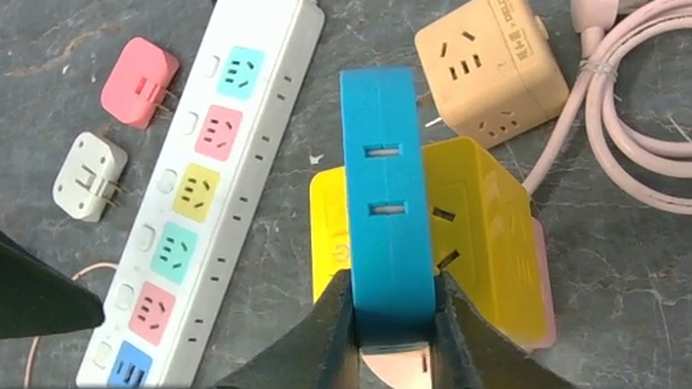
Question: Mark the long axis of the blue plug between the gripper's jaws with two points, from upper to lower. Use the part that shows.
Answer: (378,67) and (398,349)

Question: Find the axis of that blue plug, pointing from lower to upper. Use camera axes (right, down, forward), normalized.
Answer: x=-0.05, y=-0.96, z=0.26

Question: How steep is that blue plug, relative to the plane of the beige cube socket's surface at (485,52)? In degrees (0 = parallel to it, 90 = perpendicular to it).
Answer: 0 degrees.

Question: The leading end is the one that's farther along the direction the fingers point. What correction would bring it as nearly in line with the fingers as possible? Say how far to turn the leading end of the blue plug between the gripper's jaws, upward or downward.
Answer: Turn it 26 degrees downward.

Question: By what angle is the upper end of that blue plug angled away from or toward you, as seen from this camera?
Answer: 14 degrees away from me.

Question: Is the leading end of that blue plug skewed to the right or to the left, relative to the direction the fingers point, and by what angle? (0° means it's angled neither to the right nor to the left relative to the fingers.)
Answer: 5 degrees to the left.

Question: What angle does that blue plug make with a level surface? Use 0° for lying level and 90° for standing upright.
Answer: 2 degrees.

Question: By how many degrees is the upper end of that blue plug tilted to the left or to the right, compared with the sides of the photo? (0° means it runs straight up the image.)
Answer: 4 degrees to the left.

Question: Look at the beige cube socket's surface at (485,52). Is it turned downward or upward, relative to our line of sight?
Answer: Upward.

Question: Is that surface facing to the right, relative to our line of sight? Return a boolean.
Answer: False

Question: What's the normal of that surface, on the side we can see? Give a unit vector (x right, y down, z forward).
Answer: x=-0.55, y=-0.20, z=-0.81

